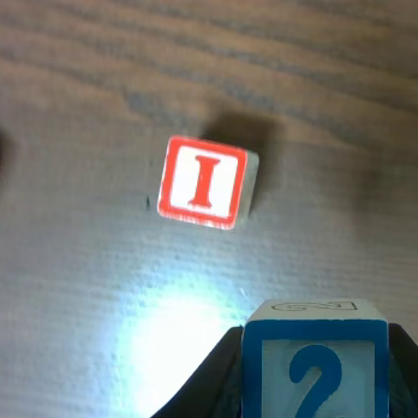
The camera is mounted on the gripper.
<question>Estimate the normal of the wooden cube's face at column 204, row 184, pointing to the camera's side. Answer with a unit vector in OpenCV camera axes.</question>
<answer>x=-0.27, y=0.08, z=-0.96</answer>
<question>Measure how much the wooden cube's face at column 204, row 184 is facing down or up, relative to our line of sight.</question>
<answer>down by 1°</answer>
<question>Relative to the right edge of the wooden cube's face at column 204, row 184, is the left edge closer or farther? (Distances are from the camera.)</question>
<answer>farther</answer>
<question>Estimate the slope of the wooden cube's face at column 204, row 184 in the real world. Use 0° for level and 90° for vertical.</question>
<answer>1°</answer>
